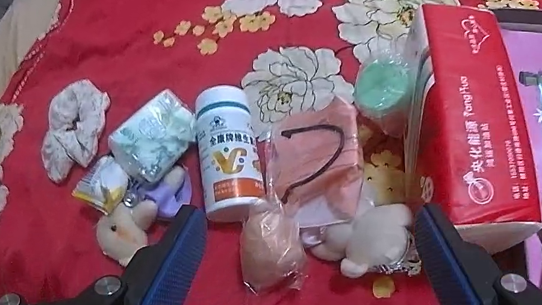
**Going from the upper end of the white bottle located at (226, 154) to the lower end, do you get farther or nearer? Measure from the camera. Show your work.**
Ends: lower (236, 222); upper (219, 85)
Axis, upper to lower (right, down, forward): [0.17, 0.89, -0.43]
Result: Nearer

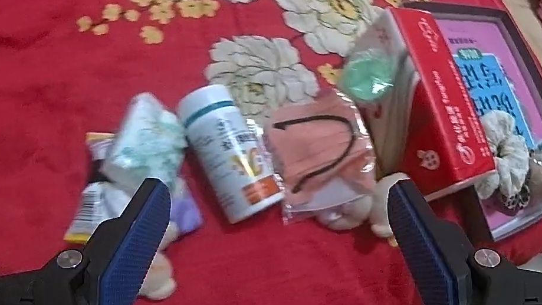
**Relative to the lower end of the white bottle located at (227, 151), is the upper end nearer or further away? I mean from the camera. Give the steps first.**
Ends: upper (196, 90); lower (260, 212)
Axis, lower to upper (right, down, forward): [-0.48, -0.87, 0.14]
Result: Further away

